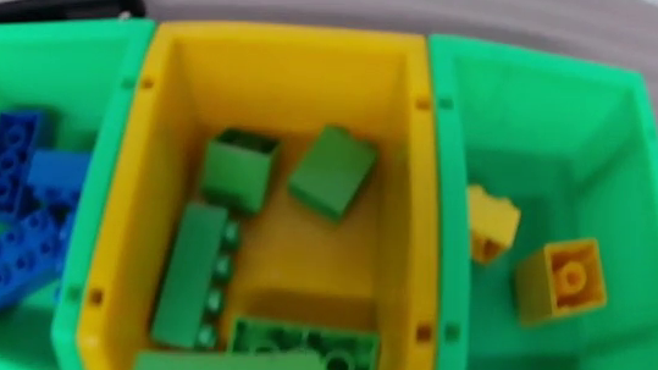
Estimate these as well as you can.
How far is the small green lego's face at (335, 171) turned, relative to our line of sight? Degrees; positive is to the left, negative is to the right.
-5
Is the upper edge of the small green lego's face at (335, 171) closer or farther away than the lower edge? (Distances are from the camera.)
Farther away
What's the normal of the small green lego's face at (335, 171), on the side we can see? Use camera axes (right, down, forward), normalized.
[0.07, -0.41, -0.91]
